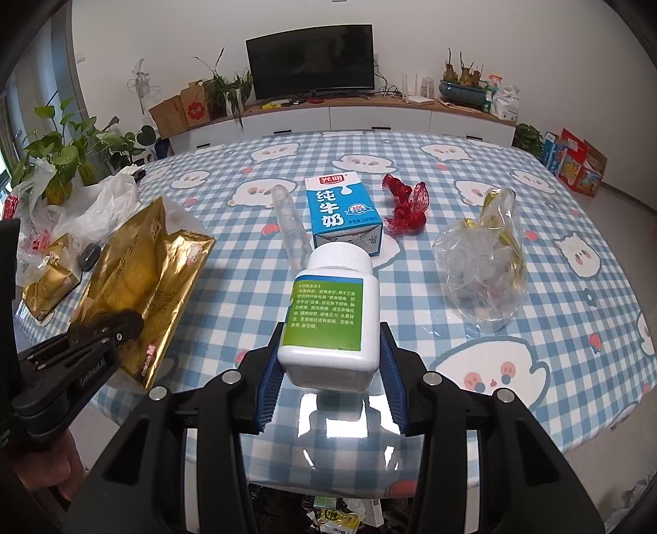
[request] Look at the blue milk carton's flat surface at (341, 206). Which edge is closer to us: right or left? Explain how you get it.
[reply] Normal (right, down, forward): [-0.14, -0.68, -0.72]
Result: Right.
